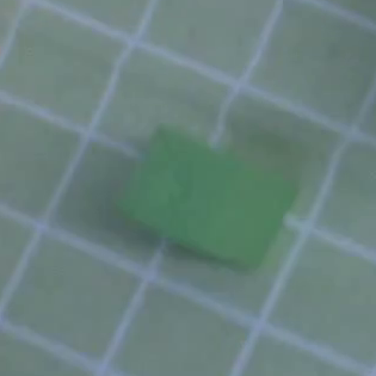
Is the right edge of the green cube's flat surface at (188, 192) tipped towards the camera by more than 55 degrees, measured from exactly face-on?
No
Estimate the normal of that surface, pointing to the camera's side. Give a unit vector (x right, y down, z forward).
[-0.56, -0.27, -0.78]
